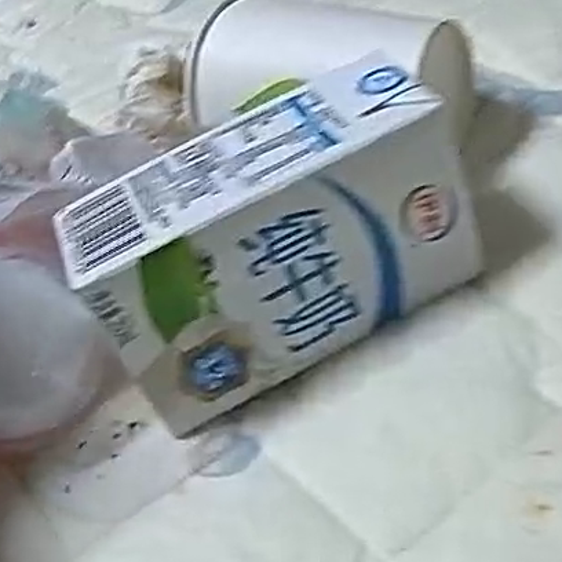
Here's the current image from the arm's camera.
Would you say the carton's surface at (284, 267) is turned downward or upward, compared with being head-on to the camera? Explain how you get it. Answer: Normal (right, down, forward): [0.33, 0.55, -0.77]
Result: down
